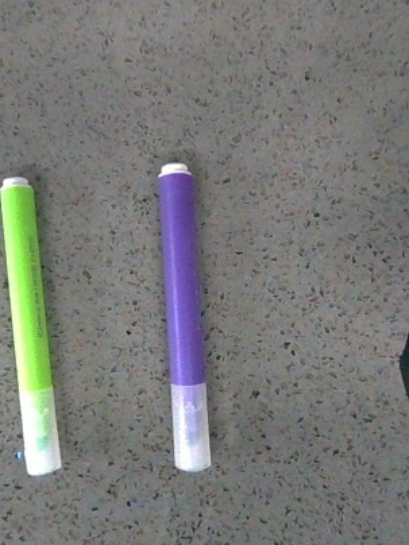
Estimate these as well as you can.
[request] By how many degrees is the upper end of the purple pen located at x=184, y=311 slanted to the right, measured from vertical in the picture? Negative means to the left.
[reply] -4
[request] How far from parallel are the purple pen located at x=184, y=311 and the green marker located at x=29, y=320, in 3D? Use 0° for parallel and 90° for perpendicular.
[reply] 4 degrees
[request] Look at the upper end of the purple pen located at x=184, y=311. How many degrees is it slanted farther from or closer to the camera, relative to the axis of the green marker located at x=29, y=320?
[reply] 0 degrees
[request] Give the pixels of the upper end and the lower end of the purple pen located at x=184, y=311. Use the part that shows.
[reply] x=175, y=163 and x=194, y=471
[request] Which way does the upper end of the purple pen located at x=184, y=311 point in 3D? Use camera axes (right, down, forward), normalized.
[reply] [-0.06, -1.00, 0.05]
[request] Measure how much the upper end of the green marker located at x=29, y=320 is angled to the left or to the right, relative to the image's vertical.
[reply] left by 5 degrees
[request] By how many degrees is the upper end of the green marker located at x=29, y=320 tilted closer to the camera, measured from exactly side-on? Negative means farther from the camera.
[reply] 0
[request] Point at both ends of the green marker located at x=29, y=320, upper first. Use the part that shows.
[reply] x=16, y=177 and x=43, y=474
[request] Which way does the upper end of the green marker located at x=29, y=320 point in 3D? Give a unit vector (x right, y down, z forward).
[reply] [-0.13, -0.99, 0.05]
